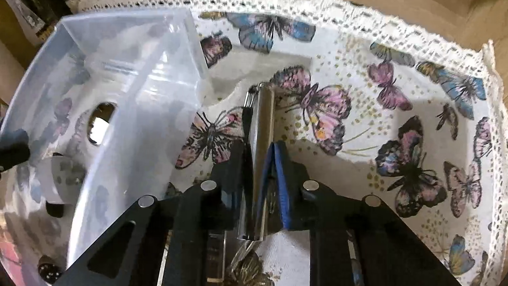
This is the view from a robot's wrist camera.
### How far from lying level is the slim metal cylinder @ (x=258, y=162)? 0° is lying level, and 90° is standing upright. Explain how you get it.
Ends: upper (x=265, y=83); lower (x=250, y=240)
Axis, lower to upper (right, down, forward): [0.10, -0.91, 0.39]
Up: [-0.05, -0.29, -0.96]
Result: 6 degrees

